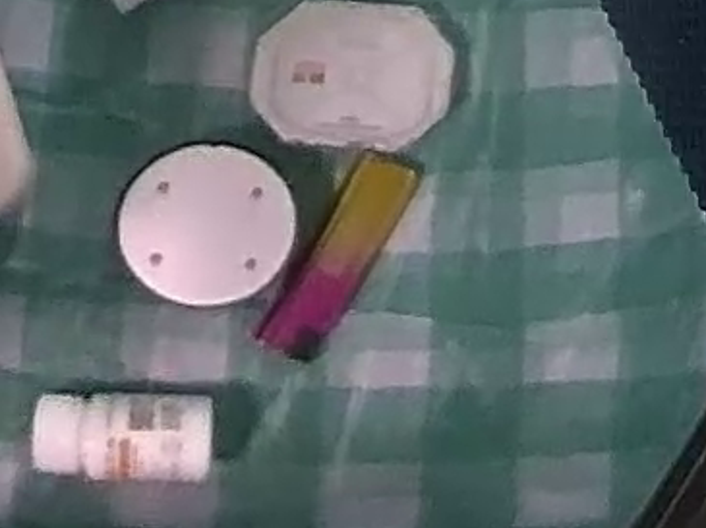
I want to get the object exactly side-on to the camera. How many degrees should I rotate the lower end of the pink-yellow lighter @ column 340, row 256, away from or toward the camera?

Turn it 3° toward the camera

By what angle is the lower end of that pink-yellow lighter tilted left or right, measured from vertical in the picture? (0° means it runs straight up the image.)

29° left

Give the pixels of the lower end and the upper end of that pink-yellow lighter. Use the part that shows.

column 282, row 354 and column 394, row 155

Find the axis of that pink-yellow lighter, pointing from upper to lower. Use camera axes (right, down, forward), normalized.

[-0.44, 0.90, 0.06]

